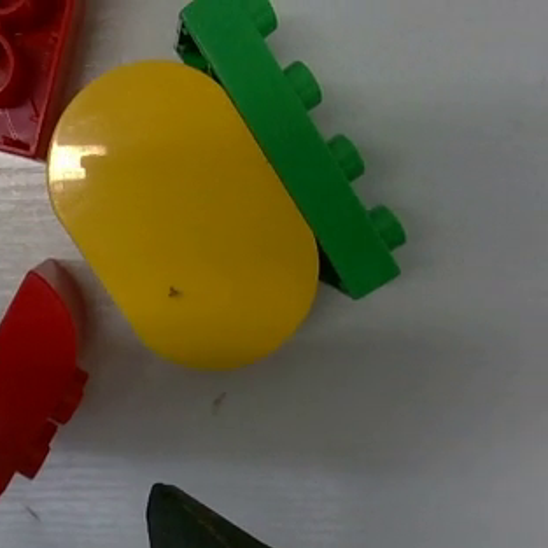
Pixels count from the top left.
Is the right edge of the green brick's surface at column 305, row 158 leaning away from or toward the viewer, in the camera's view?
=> away
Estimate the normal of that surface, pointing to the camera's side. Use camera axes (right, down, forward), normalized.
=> x=0.20, y=0.08, z=-0.98
